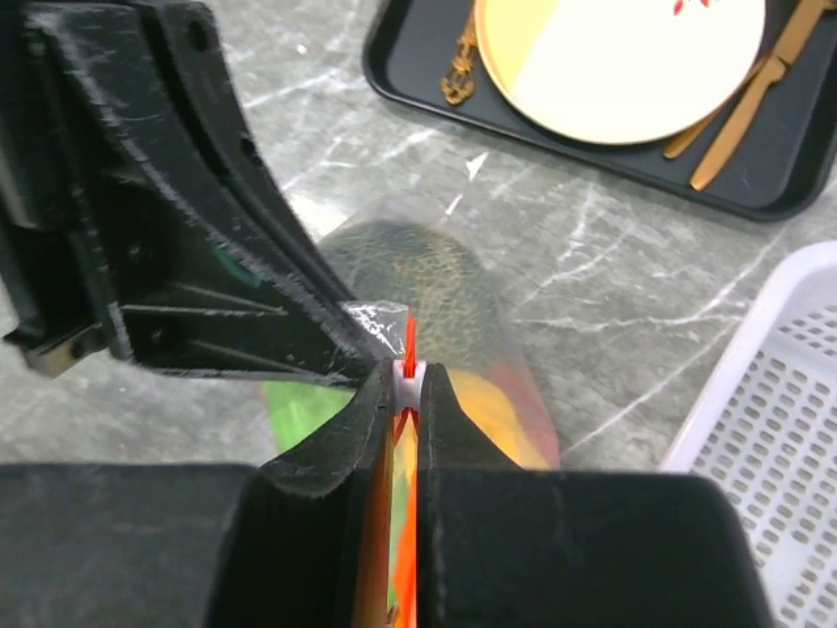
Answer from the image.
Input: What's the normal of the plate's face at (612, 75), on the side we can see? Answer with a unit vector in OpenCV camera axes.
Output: x=-0.15, y=-0.13, z=-0.98
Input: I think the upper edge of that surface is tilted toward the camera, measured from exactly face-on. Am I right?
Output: nope
